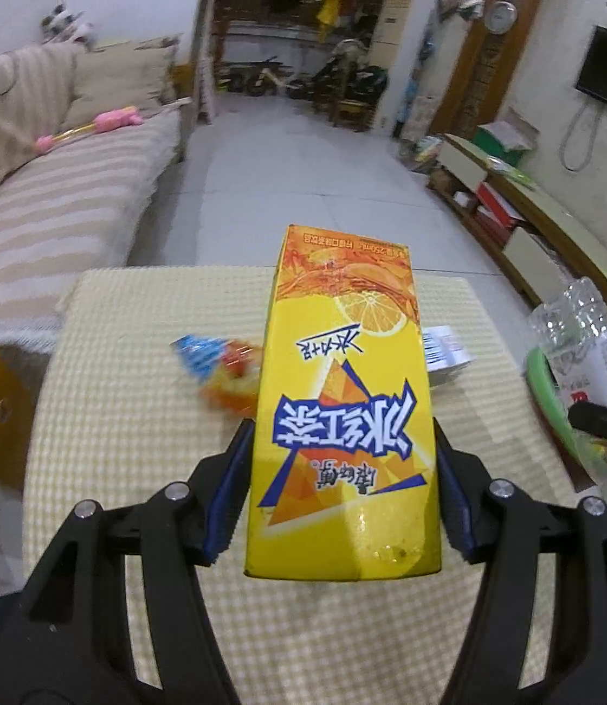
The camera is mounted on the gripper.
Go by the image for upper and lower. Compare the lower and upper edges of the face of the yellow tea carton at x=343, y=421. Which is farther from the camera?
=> upper
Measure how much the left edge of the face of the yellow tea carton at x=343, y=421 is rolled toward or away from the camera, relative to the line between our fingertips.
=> 11° toward
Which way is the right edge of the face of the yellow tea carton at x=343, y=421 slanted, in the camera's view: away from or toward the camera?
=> away
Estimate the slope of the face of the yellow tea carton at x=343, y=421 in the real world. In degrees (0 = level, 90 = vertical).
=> 8°
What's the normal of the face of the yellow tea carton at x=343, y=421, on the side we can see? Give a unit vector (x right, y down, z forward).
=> x=0.11, y=-0.50, z=-0.86
